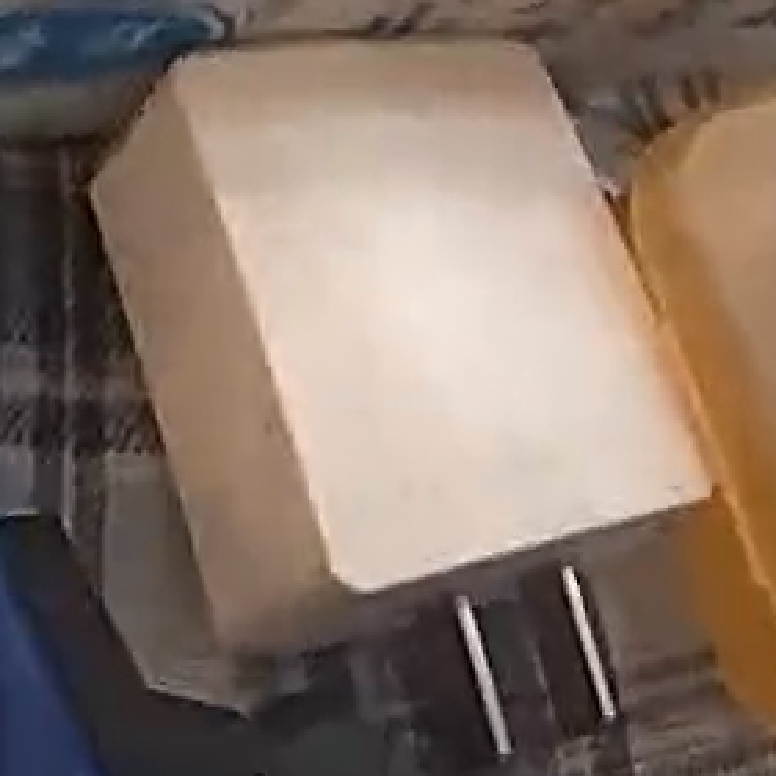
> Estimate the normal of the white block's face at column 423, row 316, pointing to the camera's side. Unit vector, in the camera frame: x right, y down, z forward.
(0.49, -0.39, -0.78)
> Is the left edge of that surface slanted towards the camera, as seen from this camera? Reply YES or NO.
YES
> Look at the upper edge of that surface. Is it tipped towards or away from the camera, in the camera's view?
Away.
